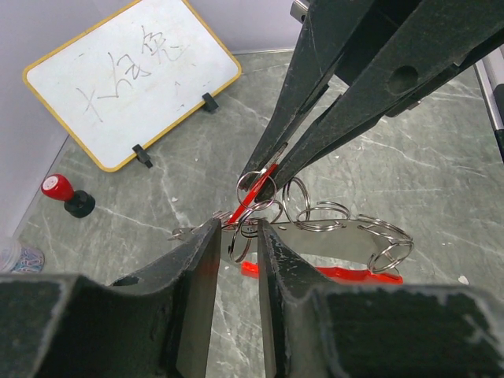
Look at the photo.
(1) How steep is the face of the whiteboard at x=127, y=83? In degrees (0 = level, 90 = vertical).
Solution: 34°
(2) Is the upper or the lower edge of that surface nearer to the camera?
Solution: the lower edge
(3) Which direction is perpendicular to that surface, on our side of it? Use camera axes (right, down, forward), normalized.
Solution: [0.22, -0.12, -0.97]
